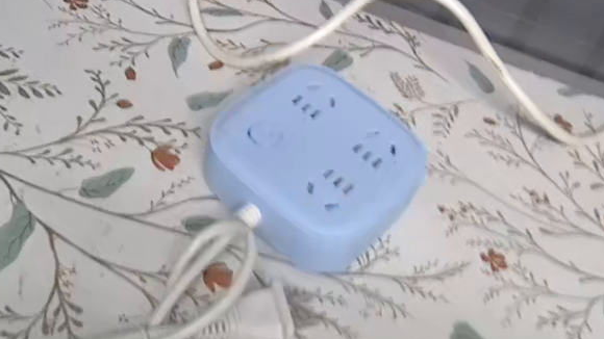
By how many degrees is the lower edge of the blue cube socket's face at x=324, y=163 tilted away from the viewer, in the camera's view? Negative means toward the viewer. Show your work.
Normal (right, down, forward): (0.20, -0.65, -0.74)
Result: -42
